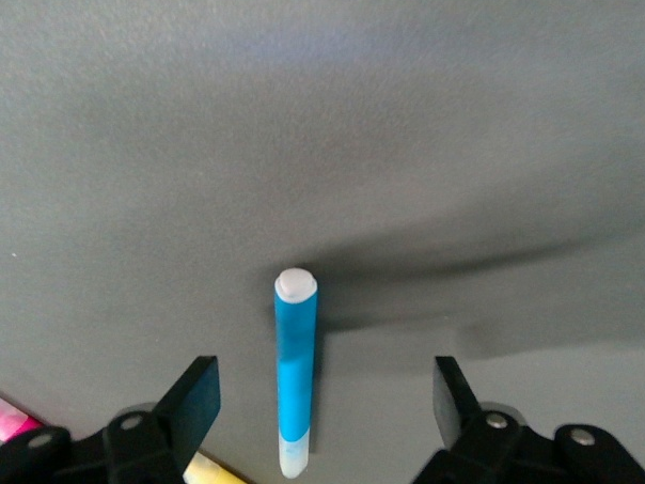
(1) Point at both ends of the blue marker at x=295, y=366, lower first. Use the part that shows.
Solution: x=292, y=478 and x=297, y=268
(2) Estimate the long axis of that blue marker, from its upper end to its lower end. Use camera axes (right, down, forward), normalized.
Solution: (-0.05, 0.81, 0.59)
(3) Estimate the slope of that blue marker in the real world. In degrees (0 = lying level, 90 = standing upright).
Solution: 0 deg
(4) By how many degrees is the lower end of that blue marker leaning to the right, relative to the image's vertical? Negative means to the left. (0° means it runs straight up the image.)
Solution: -1
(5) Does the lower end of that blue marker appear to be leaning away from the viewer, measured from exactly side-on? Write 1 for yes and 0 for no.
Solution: 1
